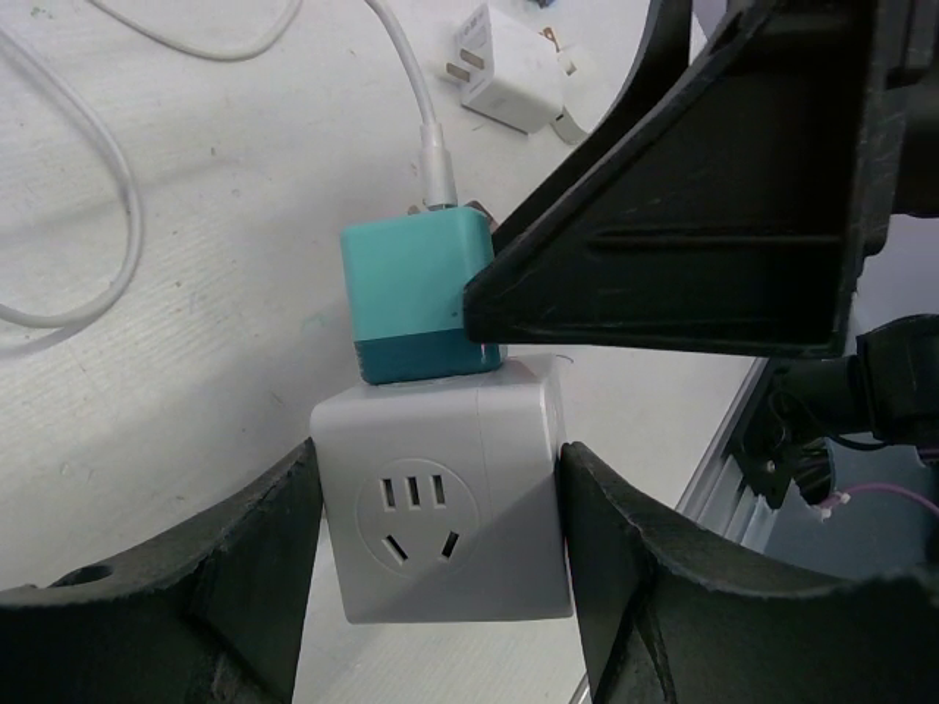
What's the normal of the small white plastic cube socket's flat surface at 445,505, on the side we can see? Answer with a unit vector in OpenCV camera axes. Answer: [-0.16, 0.07, -0.98]
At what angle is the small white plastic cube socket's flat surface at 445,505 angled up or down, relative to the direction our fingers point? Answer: Up by 44°.
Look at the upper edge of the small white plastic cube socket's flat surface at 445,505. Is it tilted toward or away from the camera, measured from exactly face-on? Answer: Toward.
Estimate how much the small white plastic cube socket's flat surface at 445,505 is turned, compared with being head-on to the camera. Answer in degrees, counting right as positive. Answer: -12
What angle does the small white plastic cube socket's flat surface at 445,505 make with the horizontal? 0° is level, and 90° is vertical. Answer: 50°.
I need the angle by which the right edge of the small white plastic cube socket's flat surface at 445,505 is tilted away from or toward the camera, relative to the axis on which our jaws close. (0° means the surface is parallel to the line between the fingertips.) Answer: Toward by 9°.
